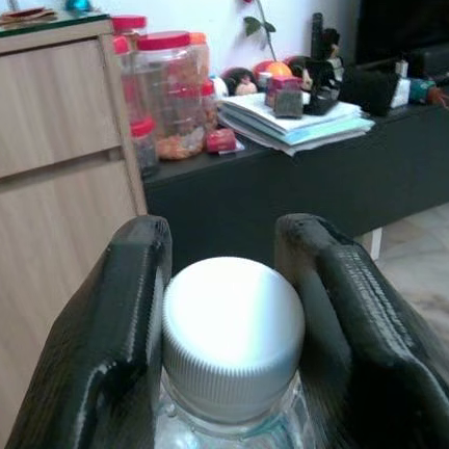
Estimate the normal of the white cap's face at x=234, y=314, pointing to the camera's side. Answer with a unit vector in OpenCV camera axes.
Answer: (0.06, -0.80, -0.60)
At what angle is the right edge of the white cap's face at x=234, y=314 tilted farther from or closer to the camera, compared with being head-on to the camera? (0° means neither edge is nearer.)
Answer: 6° farther from the camera
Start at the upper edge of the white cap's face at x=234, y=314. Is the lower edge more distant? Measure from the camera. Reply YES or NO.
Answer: NO
